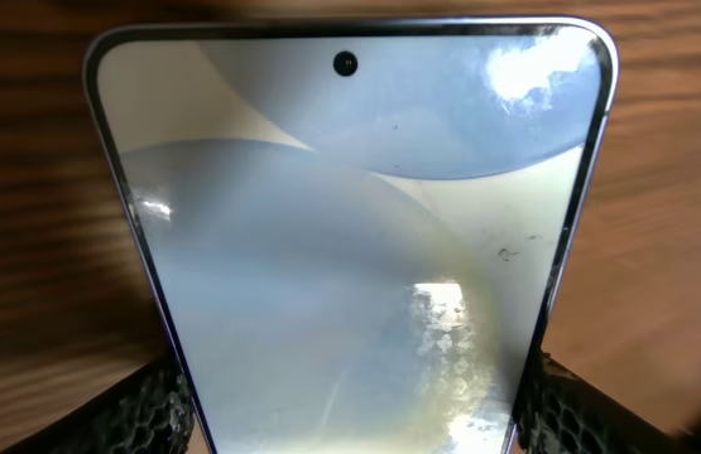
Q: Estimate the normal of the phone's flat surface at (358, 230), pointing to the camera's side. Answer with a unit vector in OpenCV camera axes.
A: (-0.01, 0.46, -0.89)
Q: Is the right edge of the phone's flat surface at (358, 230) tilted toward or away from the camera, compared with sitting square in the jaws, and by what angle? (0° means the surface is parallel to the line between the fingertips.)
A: Away from the camera by 1°
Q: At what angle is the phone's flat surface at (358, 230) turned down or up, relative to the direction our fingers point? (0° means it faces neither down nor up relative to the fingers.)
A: Down by 1°
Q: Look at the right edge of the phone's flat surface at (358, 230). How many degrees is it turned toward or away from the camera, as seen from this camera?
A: Away from the camera by 1°
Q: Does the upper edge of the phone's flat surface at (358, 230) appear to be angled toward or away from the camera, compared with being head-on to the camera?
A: Toward the camera
